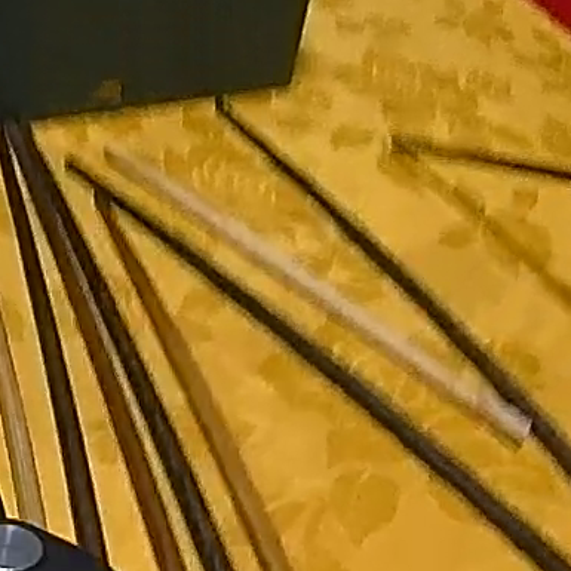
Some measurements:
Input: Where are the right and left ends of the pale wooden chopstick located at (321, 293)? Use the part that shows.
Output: (525, 441) and (108, 150)
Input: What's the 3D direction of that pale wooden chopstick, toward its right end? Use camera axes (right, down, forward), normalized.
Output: (0.80, 0.54, -0.28)
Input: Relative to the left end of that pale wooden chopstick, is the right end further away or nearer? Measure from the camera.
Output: nearer
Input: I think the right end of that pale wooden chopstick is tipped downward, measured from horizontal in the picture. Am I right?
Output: yes
